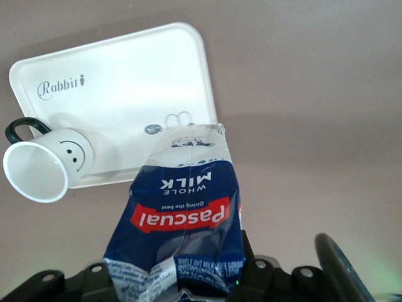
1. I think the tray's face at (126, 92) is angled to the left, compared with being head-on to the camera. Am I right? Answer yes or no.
Yes
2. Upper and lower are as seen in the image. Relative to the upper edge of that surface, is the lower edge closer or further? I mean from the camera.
Further
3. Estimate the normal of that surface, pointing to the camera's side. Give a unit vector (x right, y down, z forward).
(-0.11, 0.37, -0.92)
